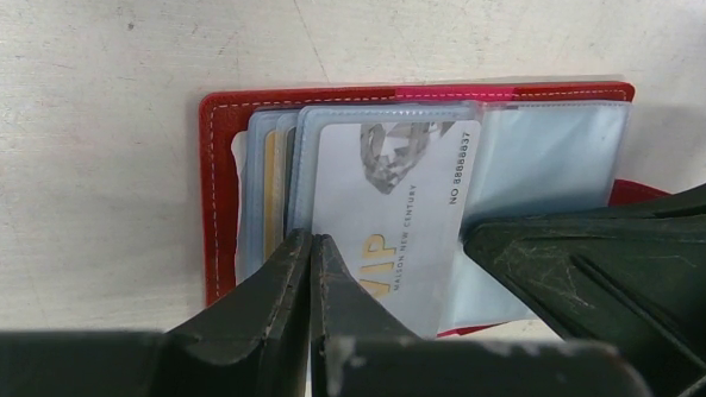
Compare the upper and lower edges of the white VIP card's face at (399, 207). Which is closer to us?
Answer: the upper edge
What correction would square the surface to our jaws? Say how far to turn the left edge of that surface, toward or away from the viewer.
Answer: turn it away from the viewer by 22°
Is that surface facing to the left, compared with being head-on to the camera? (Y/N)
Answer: N
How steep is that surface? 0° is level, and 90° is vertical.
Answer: 2°
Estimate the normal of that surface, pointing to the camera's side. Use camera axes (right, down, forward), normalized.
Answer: x=0.41, y=0.43, z=-0.81
